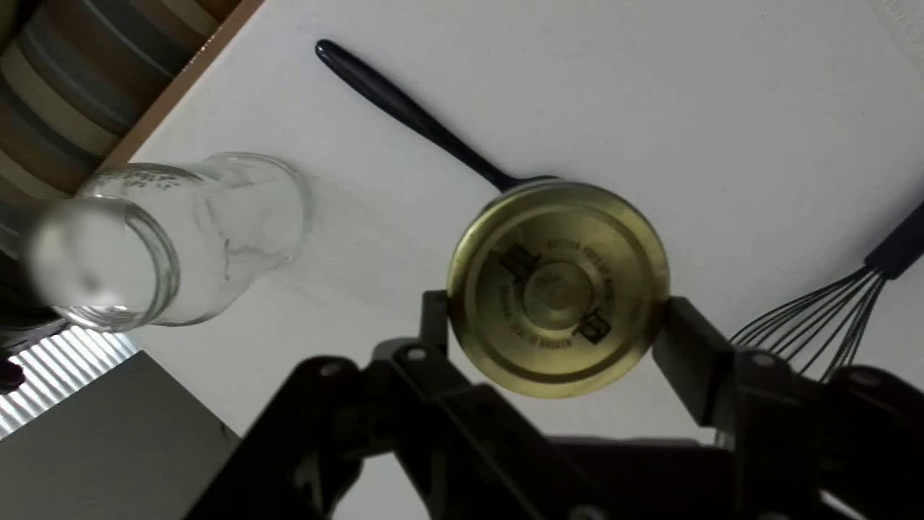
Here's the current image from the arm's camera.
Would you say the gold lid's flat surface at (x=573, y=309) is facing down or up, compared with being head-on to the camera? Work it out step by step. Normal (right, down, forward): x=-0.03, y=0.19, z=-0.98
Result: down
